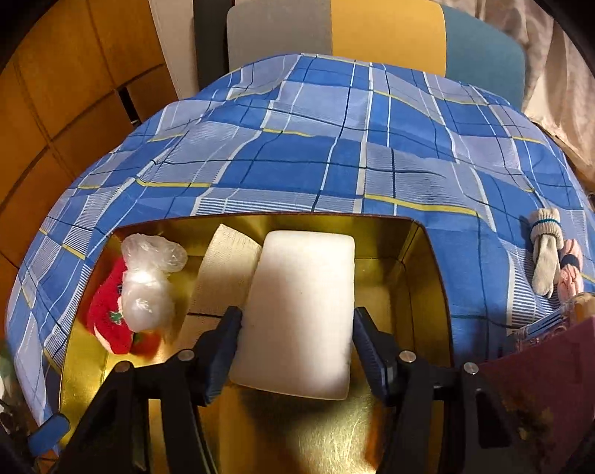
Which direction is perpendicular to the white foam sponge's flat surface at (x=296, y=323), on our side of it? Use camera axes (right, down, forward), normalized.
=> (-0.08, -0.66, -0.75)
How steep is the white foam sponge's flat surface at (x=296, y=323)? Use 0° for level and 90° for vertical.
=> 5°
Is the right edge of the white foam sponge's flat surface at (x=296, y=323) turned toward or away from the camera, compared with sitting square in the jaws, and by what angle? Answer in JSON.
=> {"direction": "toward", "degrees": 5}
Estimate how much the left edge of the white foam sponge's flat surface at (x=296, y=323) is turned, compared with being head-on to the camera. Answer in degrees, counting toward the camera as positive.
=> -5
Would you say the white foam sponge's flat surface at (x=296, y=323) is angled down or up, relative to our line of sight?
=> Up
